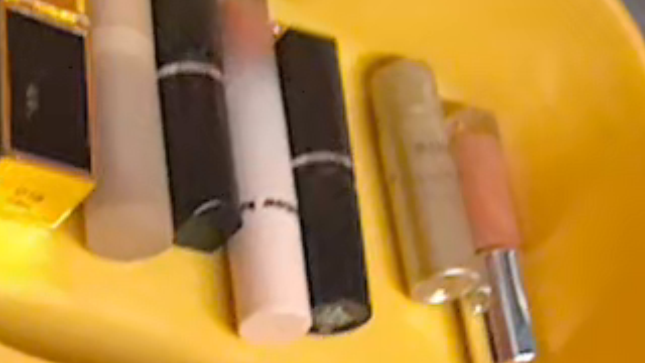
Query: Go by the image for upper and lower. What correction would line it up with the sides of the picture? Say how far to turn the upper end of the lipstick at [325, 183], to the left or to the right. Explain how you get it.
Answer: Ends: upper [303, 28]; lower [345, 332]
Result: turn it 8 deg to the right
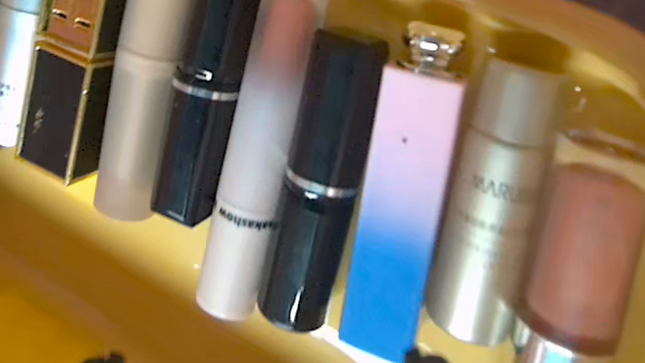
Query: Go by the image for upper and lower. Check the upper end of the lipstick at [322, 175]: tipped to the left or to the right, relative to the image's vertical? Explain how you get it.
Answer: Ends: upper [354, 32]; lower [288, 329]
Result: to the right
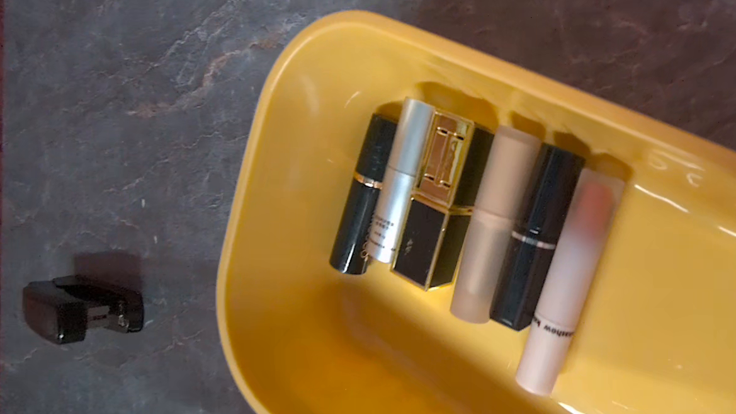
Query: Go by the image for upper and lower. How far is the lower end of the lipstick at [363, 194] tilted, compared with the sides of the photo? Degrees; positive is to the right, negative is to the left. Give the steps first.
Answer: Ends: lower [341, 272]; upper [384, 116]
Result: -16
